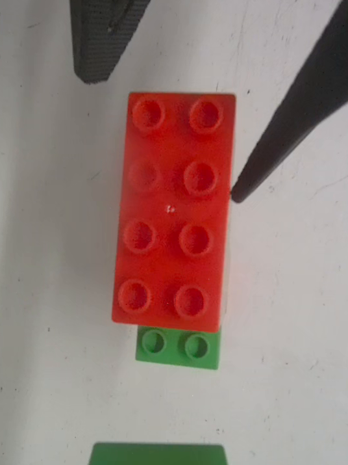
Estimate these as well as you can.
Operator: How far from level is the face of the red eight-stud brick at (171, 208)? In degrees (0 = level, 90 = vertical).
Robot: 4°
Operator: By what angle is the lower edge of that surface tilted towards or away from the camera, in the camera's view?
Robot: 6° towards
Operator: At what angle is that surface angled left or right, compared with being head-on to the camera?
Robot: 8° left
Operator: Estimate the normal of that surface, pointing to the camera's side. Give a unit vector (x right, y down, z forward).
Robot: (-0.13, -0.06, -0.99)
